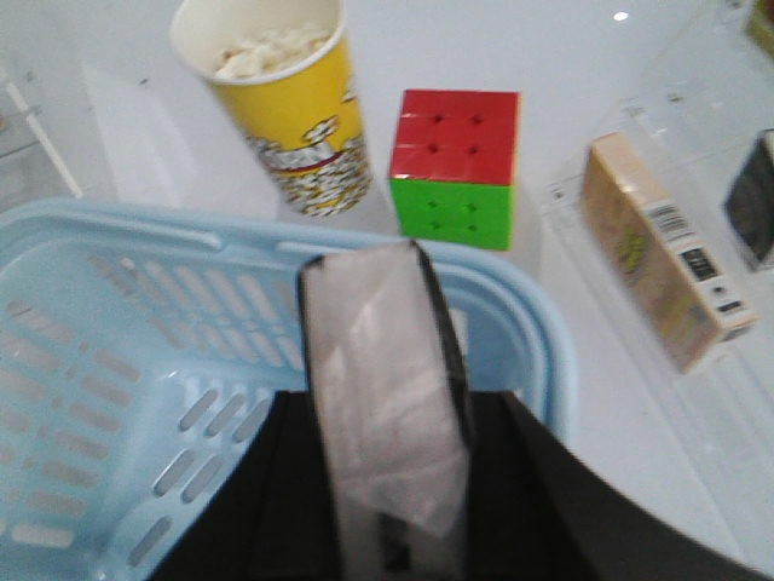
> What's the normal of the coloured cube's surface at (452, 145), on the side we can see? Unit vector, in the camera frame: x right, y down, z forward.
[-0.12, -0.46, -0.88]
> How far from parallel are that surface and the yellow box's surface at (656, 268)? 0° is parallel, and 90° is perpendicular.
89 degrees
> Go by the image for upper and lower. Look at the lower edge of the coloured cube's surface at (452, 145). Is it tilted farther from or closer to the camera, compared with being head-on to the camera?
Closer
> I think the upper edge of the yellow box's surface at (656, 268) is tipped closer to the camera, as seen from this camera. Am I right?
Yep
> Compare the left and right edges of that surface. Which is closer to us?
Right
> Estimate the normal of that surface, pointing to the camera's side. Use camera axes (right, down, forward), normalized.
[-0.93, 0.35, -0.04]
